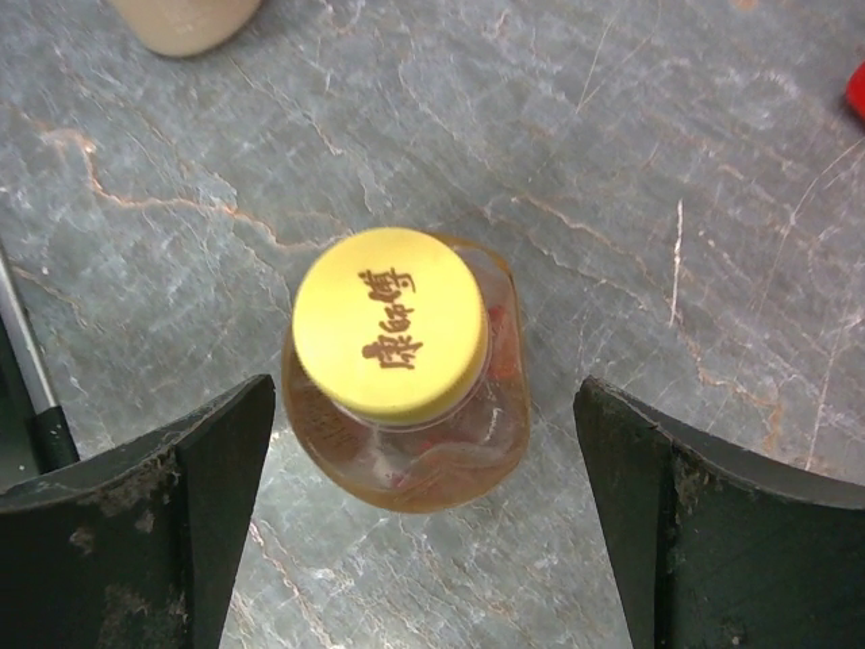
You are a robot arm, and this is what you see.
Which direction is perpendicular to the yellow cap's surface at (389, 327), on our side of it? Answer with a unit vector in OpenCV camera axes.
x=-0.01, y=-0.23, z=-0.97

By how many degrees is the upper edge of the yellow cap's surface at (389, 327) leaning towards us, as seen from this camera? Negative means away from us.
-13

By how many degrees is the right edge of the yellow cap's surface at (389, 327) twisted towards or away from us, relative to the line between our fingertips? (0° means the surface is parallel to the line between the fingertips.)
1° towards us.

